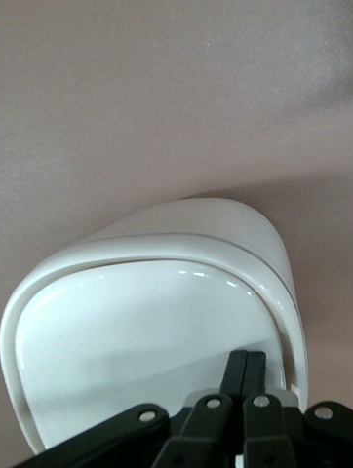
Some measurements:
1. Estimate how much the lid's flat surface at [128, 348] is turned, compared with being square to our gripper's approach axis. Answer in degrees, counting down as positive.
11
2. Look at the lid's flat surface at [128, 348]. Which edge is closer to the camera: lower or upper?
Upper.
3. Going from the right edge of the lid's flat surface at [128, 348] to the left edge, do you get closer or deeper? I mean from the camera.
Deeper.
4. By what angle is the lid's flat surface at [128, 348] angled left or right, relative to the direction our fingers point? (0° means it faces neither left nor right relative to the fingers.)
Left by 1 degree.
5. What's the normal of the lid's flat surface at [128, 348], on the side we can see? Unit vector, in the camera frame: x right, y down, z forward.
(-0.25, 0.31, -0.92)
